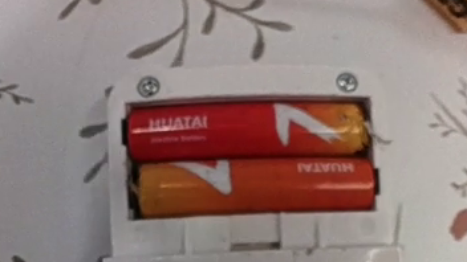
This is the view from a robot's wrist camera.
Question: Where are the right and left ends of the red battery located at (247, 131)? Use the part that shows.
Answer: (368, 130) and (126, 139)

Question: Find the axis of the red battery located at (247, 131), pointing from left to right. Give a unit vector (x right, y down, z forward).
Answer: (1.00, -0.04, 0.03)

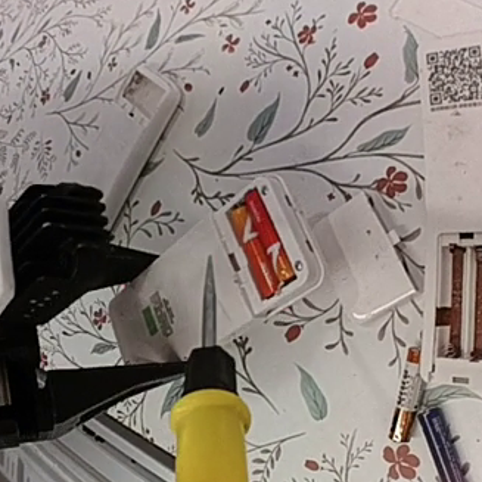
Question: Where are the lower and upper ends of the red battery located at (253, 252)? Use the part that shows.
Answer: (272, 296) and (234, 208)

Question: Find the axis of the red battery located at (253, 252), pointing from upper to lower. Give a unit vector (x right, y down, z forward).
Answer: (0.36, 0.86, -0.36)

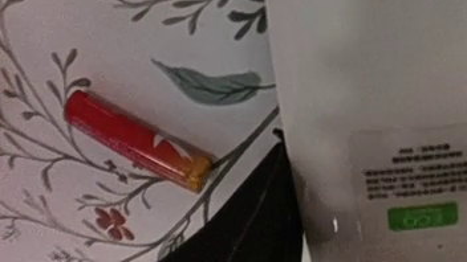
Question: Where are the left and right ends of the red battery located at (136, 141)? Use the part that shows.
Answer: (68, 98) and (206, 178)

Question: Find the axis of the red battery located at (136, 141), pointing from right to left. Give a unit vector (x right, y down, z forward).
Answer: (-0.91, -0.41, 0.11)

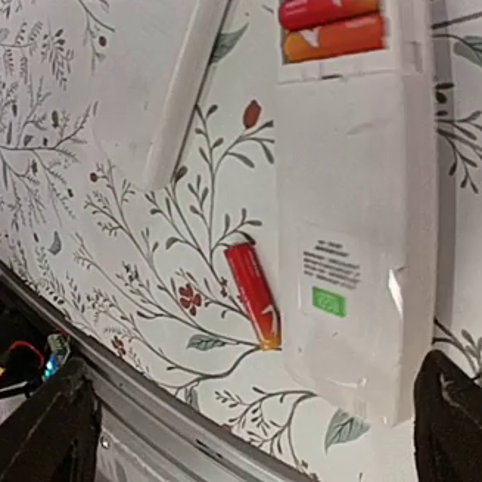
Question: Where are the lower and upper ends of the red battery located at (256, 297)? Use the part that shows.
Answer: (276, 349) and (237, 244)

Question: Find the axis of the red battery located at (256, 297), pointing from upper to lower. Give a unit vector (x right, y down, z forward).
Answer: (0.33, 0.94, 0.04)

